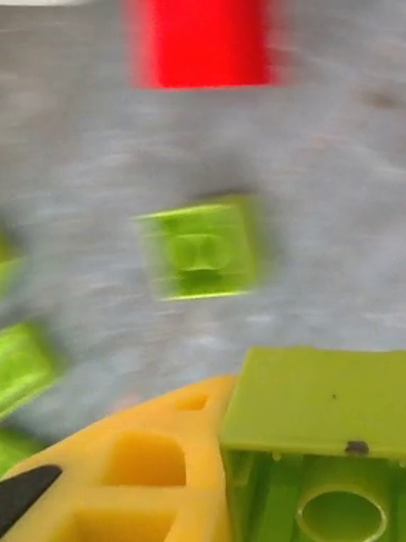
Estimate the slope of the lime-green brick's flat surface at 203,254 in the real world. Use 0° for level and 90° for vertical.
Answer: 6°.
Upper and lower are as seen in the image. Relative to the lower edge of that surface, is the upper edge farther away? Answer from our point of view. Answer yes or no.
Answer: No.
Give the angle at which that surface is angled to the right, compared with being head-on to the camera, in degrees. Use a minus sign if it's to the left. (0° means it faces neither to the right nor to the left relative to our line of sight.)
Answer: -28
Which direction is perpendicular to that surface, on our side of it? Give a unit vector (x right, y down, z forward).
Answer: (-0.45, 0.34, -0.83)
